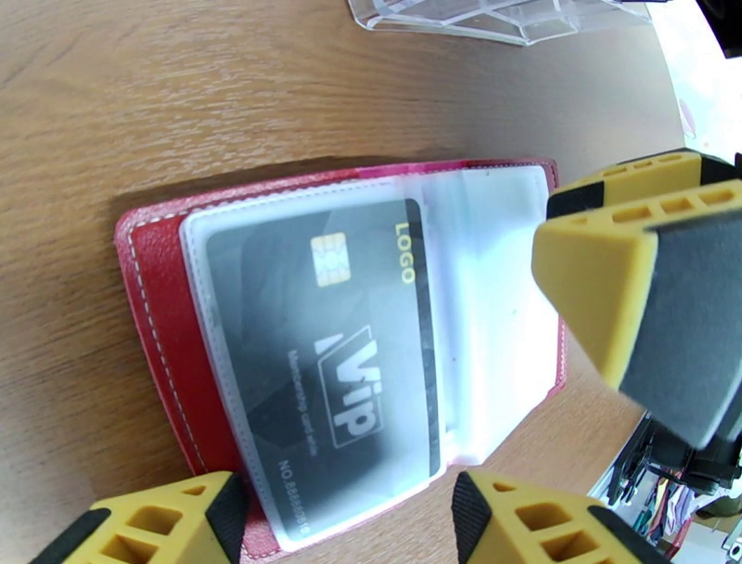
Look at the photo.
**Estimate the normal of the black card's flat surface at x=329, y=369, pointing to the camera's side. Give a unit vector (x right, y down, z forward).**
[0.51, 0.09, -0.85]

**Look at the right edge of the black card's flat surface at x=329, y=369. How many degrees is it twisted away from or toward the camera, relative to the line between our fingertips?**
away by 28°

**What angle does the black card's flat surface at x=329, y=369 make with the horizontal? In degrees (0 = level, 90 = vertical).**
2°

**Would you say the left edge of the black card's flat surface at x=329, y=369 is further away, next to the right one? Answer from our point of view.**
no

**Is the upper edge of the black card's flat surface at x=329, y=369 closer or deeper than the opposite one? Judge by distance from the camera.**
closer

